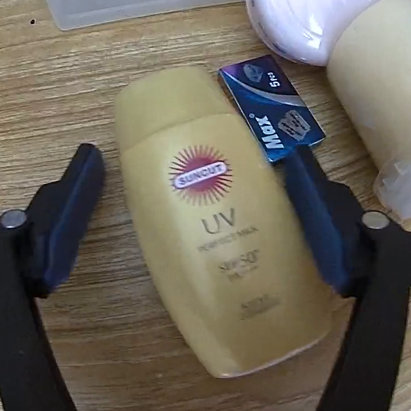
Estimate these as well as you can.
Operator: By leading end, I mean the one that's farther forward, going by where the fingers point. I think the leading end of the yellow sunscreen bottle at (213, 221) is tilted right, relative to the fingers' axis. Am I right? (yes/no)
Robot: no
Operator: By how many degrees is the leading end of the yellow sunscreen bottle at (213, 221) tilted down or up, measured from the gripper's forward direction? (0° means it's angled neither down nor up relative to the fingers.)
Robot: 37° up
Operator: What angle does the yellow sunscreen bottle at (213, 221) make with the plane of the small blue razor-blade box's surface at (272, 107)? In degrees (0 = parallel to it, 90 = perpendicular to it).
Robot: 4°
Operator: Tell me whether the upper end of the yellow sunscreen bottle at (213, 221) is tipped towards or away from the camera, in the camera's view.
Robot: away from the camera
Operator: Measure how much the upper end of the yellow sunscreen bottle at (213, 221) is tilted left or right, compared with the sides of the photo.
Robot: 23° left
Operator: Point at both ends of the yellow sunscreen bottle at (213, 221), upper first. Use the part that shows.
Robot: (154, 72) and (277, 363)
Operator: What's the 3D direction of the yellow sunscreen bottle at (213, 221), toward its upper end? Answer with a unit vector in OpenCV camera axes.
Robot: x=-0.37, y=-0.91, z=0.22
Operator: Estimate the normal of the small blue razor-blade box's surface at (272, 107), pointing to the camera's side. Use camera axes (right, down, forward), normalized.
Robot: x=0.08, y=-0.33, z=-0.94
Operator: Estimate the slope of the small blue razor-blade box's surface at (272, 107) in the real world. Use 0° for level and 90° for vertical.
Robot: 3°
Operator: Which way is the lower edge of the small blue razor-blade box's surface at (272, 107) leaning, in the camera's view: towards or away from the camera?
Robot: towards the camera
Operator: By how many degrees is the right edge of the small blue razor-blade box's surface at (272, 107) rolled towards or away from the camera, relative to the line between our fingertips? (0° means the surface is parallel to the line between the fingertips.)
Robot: 2° away from the camera
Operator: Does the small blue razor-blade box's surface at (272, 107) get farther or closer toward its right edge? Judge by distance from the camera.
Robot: farther
